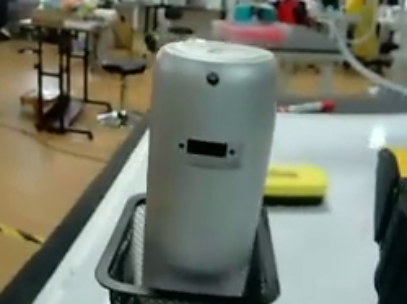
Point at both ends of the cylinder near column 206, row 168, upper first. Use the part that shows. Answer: column 217, row 42 and column 192, row 292
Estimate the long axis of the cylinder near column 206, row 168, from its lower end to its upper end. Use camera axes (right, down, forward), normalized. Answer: [0.07, -0.91, -0.41]
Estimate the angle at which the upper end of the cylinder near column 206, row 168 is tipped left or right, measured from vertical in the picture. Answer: 6° right
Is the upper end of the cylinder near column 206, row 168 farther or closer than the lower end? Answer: closer
